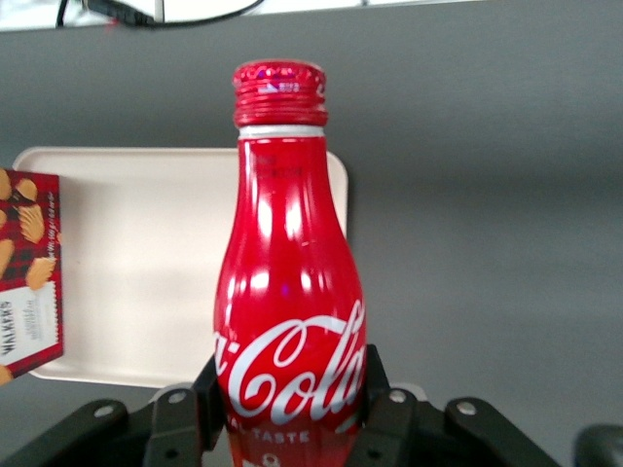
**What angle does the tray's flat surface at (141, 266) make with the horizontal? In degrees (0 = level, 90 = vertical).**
0°

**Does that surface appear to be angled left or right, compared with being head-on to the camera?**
Left

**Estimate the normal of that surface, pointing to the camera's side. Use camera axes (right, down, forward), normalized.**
(-0.11, 0.03, -0.99)

